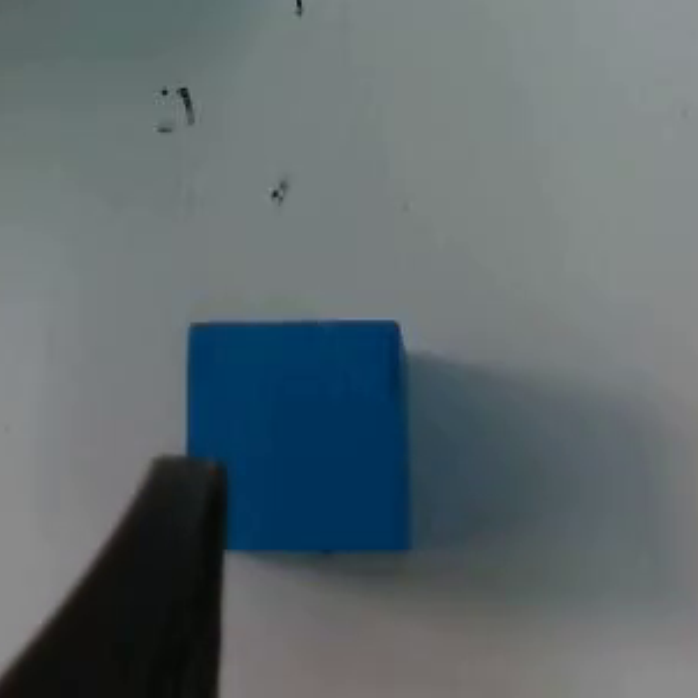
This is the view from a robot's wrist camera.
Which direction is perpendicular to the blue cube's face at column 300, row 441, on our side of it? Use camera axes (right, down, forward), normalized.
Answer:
[-0.09, -0.17, -0.98]
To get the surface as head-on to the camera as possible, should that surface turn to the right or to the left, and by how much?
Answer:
Turn it right by 7 degrees
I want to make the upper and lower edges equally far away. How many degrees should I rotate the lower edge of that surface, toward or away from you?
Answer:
Turn it away from me by 6 degrees
